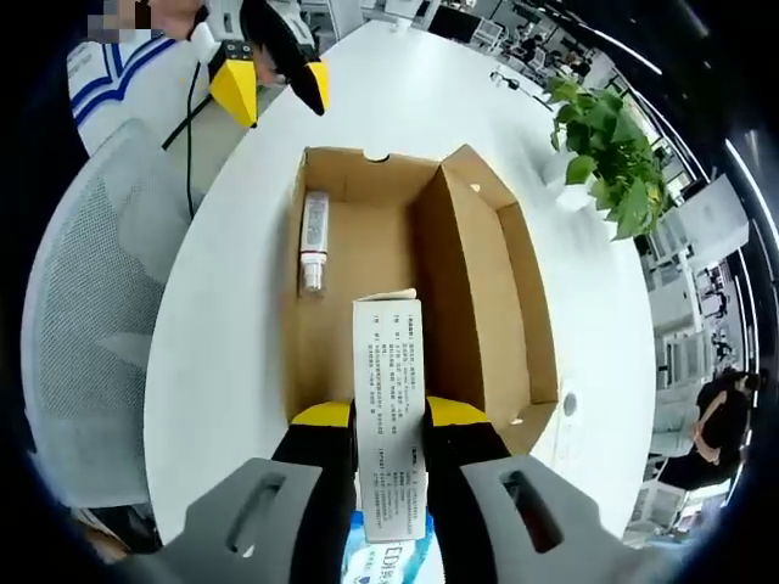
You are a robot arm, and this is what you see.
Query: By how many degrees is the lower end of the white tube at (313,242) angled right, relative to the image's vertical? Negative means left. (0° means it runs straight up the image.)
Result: -4
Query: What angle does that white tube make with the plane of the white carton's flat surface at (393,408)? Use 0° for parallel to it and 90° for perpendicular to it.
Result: 2 deg
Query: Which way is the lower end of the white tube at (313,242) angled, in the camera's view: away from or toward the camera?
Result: toward
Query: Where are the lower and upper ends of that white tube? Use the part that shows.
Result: (311,292) and (318,192)
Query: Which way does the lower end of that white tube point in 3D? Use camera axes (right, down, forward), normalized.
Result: (0.05, 0.97, -0.23)
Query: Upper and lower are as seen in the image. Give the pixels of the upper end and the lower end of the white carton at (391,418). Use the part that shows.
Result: (387,290) and (395,542)
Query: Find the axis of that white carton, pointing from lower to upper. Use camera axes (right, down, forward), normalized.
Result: (-0.03, -0.96, 0.26)
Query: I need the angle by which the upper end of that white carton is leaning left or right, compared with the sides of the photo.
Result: 2 deg left
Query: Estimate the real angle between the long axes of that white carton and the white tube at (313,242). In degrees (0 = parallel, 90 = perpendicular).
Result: 2 deg
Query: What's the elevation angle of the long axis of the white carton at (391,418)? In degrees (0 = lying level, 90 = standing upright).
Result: 3 deg
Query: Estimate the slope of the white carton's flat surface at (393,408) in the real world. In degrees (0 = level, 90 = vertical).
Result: 12 deg
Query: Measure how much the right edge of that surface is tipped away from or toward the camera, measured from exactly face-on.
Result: 5 deg away
